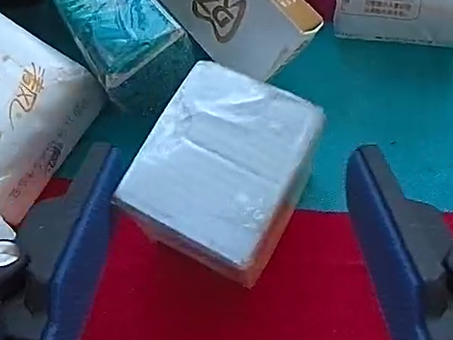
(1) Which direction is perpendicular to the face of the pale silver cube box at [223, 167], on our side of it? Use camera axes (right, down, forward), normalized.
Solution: x=-0.04, y=-0.29, z=-0.96
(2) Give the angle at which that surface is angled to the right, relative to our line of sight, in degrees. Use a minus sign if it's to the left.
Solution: -3
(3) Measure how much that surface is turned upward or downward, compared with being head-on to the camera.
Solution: upward by 17°
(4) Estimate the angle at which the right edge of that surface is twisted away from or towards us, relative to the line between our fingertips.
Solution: towards us by 2°
